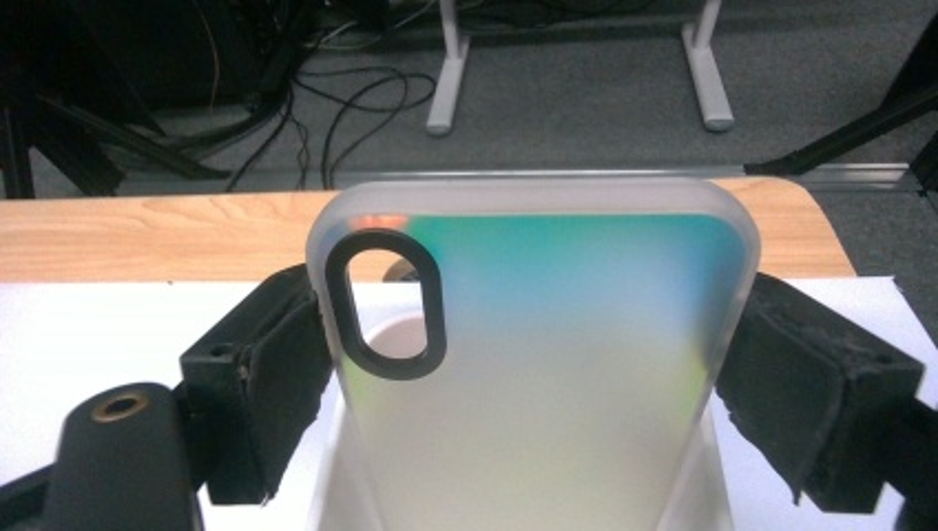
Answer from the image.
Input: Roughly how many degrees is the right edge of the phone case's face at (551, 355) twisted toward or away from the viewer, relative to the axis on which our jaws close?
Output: 1 degree toward
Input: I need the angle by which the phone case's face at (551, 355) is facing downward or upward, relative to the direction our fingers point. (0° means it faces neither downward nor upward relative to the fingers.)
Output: 11 degrees down
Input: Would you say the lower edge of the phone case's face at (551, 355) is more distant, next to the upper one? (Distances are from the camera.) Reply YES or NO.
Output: YES
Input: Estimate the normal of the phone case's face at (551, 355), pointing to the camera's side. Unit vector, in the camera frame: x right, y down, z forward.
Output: (-0.02, 0.48, -0.88)
